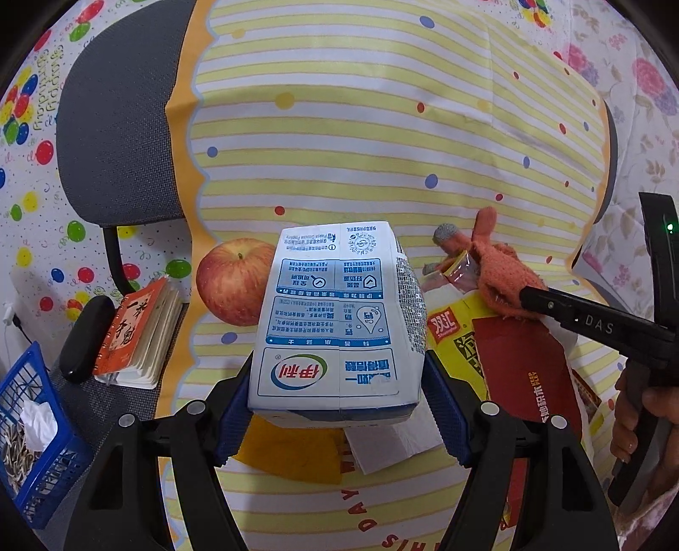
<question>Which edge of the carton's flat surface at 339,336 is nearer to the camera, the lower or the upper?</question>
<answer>the lower edge</answer>
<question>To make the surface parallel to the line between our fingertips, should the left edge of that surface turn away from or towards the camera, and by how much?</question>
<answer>turn it towards the camera by 2°</answer>
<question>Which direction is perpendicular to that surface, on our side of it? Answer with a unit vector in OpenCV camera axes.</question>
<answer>x=-0.02, y=-0.67, z=-0.74</answer>
